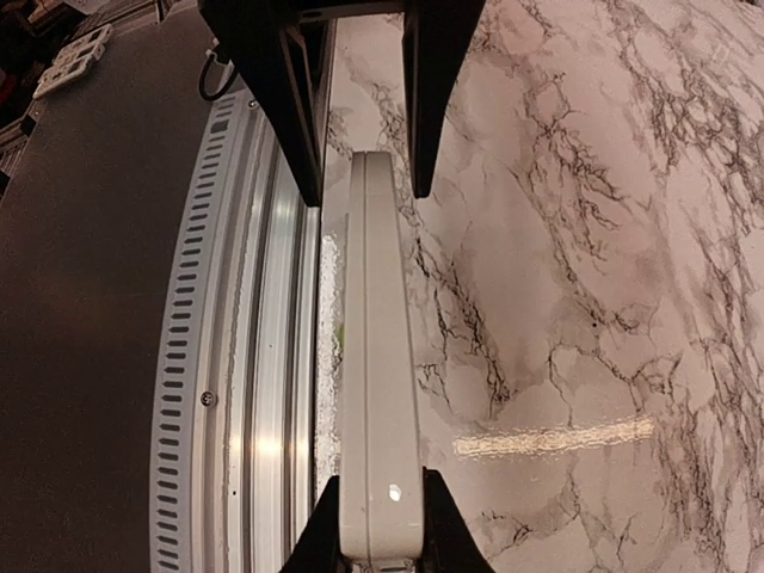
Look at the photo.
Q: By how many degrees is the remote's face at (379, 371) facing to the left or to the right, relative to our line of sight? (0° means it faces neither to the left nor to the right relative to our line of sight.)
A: right by 1 degree
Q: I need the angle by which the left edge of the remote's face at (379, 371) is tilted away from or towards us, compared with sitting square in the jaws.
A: 0 degrees
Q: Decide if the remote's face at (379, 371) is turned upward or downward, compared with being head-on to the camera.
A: up
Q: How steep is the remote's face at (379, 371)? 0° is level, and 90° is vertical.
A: 22 degrees
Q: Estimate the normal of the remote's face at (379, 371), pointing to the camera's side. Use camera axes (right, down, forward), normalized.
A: (0.01, -0.67, -0.75)
